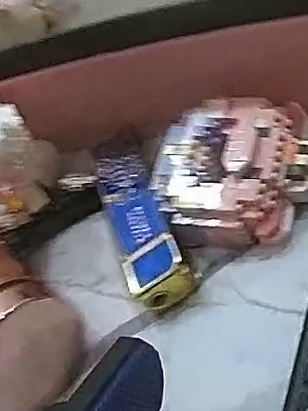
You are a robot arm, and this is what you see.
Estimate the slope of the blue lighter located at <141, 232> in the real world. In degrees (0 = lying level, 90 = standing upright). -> 0°.
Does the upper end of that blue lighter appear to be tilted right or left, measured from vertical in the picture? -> Left.
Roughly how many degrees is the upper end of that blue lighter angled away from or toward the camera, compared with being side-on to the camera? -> 41° away.
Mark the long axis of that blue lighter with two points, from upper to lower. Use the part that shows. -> <114, 154> and <171, 309>
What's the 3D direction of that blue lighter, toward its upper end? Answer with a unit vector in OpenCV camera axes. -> [-0.28, -0.69, 0.67]
